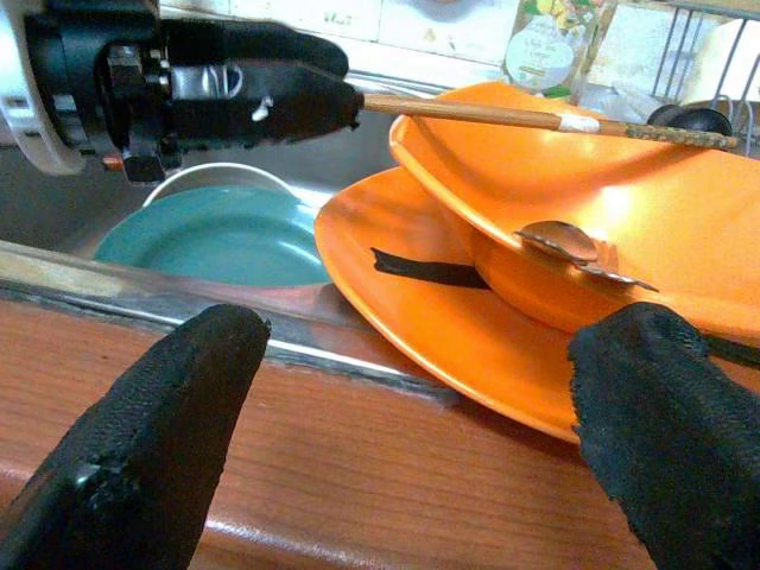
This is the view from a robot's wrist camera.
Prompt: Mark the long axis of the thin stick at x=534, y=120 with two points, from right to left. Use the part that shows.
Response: x=738, y=141 and x=364, y=101

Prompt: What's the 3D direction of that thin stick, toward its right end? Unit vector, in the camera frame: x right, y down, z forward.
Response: (0.96, -0.01, 0.28)

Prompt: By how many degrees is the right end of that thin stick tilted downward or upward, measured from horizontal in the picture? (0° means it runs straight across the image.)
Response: 6° downward

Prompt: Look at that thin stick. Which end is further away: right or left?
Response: the right end

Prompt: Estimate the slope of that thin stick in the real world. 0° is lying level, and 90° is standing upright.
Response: 6°

